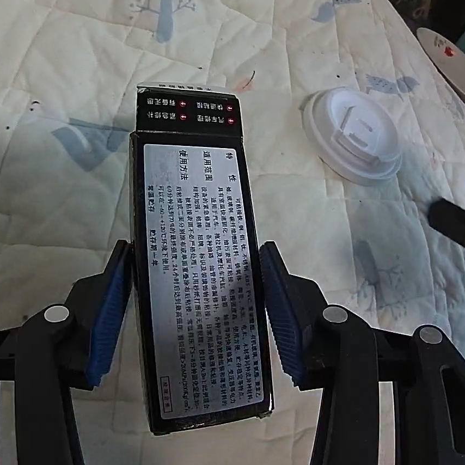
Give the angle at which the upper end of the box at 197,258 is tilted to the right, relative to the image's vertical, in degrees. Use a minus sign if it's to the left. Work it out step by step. Ends: upper 183,81; lower 212,431
Result: -5
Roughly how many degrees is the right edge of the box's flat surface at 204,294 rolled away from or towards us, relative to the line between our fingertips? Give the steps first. Normal (right, down, forward): x=0.32, y=-0.25, z=-0.91
Line between the fingertips: x=0.99, y=-0.01, z=0.12
Result: 12 deg away from us
